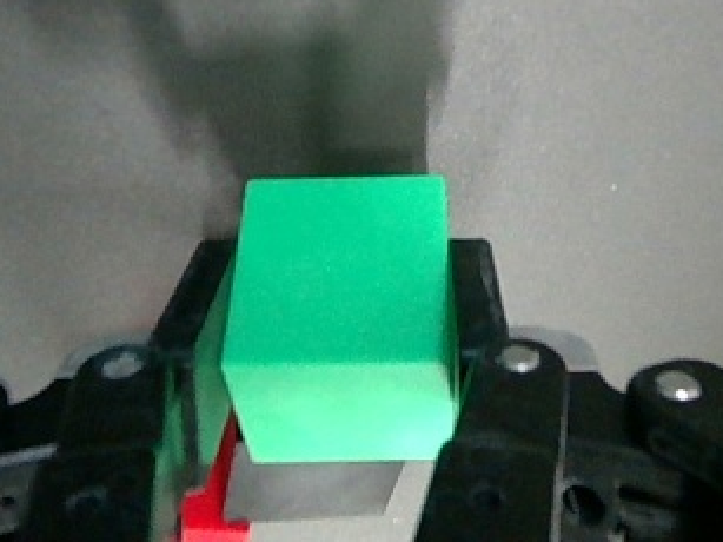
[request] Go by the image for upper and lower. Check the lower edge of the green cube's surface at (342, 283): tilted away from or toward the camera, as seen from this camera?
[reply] toward
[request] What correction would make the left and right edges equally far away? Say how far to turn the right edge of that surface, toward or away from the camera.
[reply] turn it 4° away from the camera
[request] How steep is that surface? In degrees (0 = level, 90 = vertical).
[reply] 89°
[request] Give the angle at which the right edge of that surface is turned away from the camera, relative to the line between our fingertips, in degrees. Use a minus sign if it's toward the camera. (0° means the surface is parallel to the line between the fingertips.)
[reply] 0
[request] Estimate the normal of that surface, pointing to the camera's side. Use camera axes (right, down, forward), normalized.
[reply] (-0.05, -0.57, -0.82)
